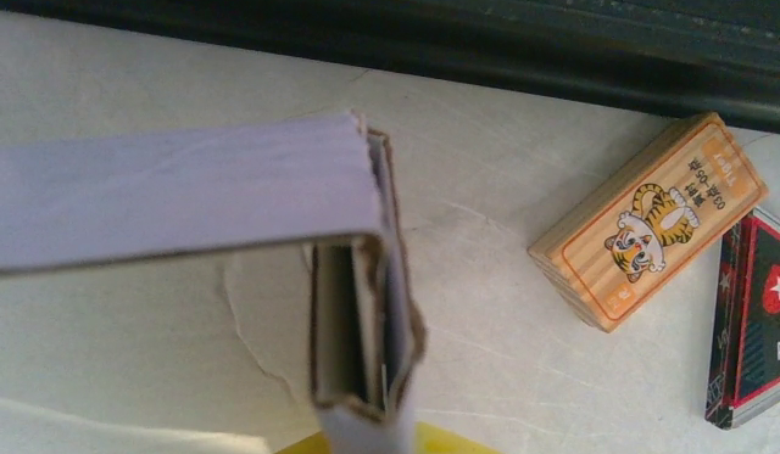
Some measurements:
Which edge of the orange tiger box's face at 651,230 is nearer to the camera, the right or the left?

the left edge

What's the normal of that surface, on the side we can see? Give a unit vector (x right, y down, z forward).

x=0.11, y=0.03, z=-0.99

